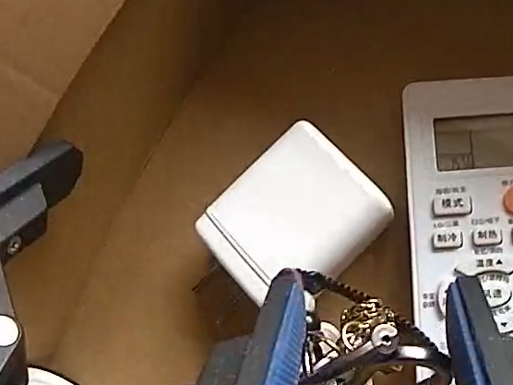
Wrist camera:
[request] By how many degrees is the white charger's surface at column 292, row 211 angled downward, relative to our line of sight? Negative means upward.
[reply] -12
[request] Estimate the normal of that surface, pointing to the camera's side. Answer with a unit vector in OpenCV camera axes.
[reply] (-0.27, -0.24, -0.93)
